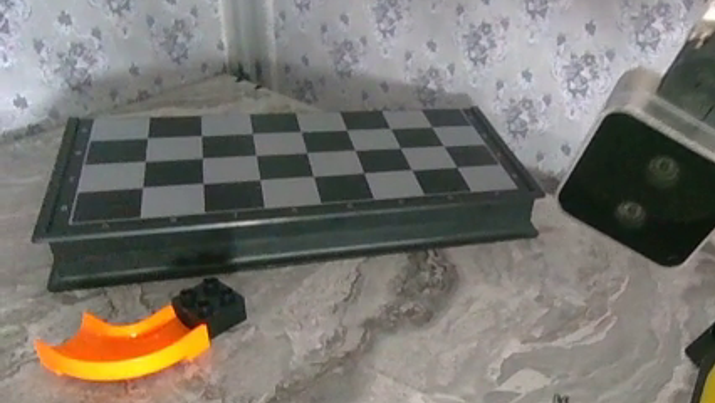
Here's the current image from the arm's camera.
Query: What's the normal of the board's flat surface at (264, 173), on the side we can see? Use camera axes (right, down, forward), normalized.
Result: (0.01, -0.85, -0.53)
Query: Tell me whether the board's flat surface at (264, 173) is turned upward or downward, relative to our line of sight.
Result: Upward.
